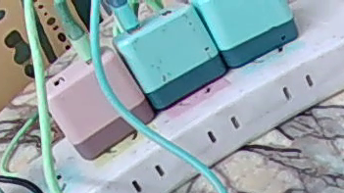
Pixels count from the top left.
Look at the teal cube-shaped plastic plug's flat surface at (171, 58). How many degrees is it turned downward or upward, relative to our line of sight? Down by 10 degrees
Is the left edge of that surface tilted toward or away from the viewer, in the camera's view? Toward
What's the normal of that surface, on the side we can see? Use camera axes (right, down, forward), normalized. (0.31, 0.22, -0.93)
